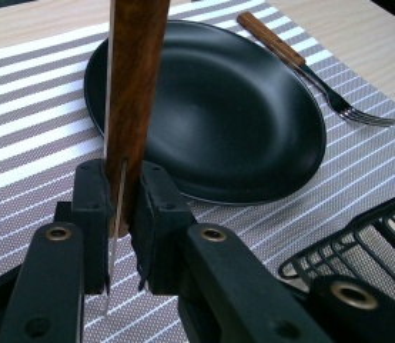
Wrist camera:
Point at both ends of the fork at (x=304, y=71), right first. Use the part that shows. (x=375, y=135) and (x=241, y=13)
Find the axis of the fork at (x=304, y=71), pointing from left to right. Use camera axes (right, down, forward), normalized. (0.58, 0.79, -0.19)
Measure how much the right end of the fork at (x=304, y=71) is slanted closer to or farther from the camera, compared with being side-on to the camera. 14° closer
